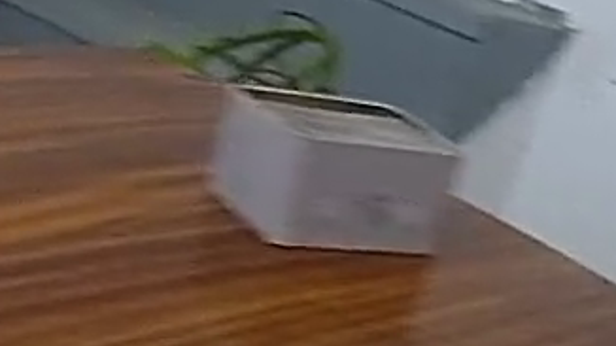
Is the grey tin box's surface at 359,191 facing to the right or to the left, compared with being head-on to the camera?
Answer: right
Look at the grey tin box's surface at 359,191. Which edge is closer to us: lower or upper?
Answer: upper
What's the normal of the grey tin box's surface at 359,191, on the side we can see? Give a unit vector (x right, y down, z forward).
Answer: [0.48, 0.33, -0.81]
